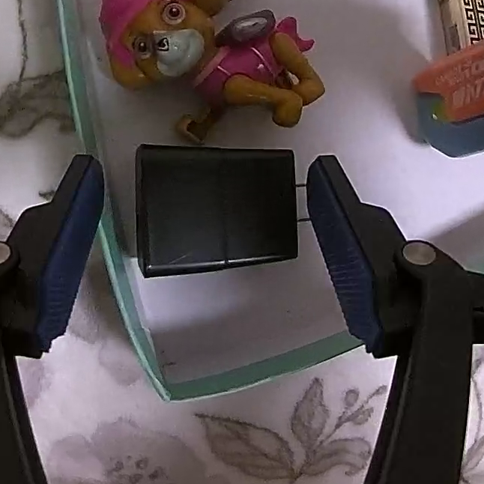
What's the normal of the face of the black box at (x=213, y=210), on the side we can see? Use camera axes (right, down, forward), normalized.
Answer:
x=0.26, y=0.07, z=-0.96
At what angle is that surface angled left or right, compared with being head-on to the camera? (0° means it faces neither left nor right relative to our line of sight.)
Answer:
12 deg right
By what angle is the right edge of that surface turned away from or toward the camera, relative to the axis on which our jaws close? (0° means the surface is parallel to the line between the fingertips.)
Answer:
9 deg away from the camera
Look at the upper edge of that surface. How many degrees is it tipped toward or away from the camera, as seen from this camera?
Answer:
0 deg
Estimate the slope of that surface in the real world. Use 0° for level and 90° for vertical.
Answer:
2 deg
